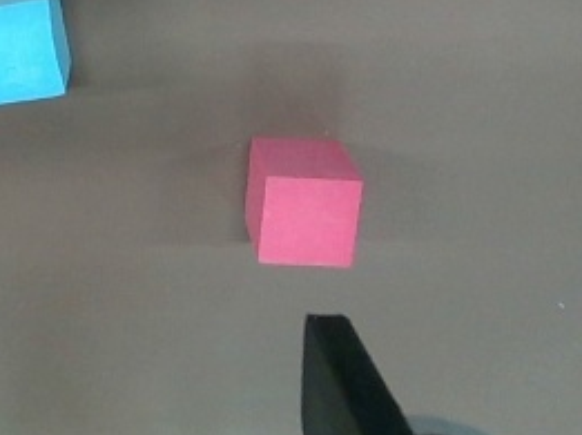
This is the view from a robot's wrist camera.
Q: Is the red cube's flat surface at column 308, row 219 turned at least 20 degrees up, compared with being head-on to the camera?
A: no
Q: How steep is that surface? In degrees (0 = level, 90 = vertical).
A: 3 degrees
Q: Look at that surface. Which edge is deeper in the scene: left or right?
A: right
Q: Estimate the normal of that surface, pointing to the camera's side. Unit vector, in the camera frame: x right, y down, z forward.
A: [0.15, 0.46, -0.87]
